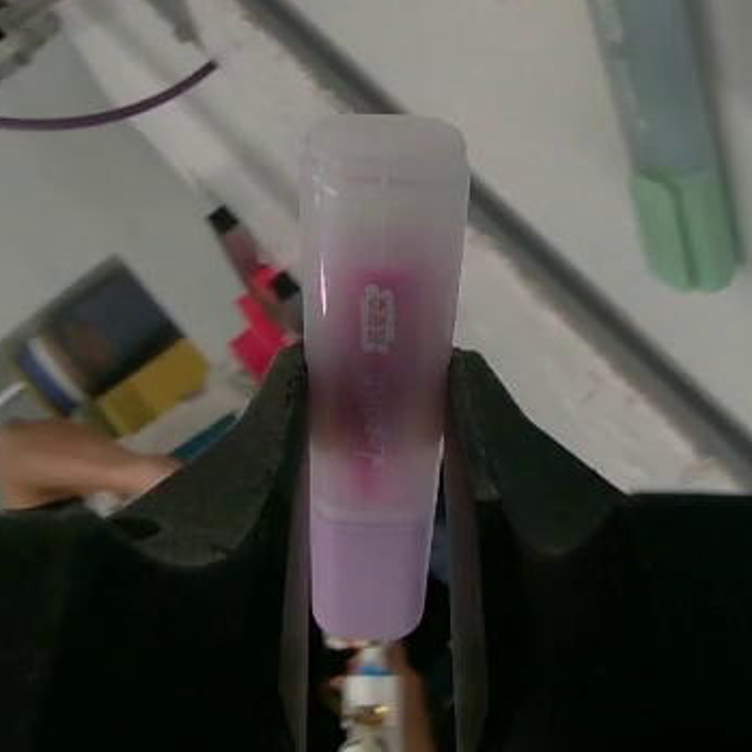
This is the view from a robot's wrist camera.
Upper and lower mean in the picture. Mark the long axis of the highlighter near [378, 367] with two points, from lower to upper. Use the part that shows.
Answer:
[370, 639] and [385, 116]
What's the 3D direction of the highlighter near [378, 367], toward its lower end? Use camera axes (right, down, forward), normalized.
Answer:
x=-0.02, y=0.77, z=0.63
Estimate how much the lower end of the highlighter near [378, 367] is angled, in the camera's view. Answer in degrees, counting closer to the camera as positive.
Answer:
-43
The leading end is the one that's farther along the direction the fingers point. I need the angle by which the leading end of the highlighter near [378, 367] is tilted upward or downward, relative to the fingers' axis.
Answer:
Upward by 72°
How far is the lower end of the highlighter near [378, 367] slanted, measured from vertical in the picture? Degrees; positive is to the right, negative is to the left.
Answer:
-2
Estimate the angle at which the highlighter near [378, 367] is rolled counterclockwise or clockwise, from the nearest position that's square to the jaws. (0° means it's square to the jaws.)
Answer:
Clockwise by 2°
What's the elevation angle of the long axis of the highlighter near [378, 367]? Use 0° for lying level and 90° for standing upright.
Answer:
27°
